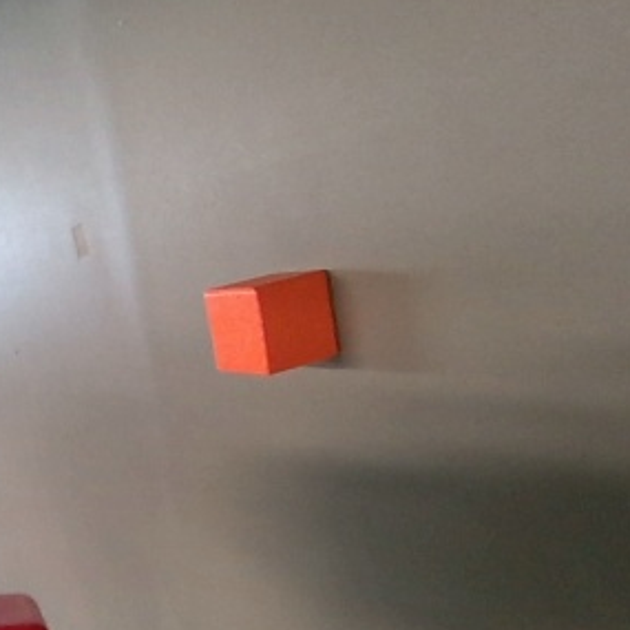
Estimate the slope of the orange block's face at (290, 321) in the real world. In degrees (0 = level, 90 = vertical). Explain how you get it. Normal (right, down, forward): [0.65, -0.01, -0.76]
Up: [-0.76, 0.20, -0.61]
Result: 88°
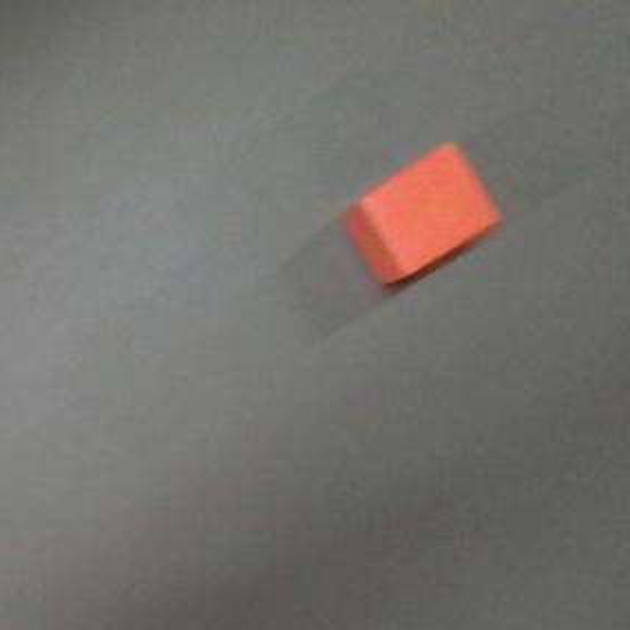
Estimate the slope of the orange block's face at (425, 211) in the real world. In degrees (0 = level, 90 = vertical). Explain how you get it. Normal (right, down, forward): [0.17, -0.06, -0.98]
Up: [0.18, -0.07, -0.98]
Result: 1°
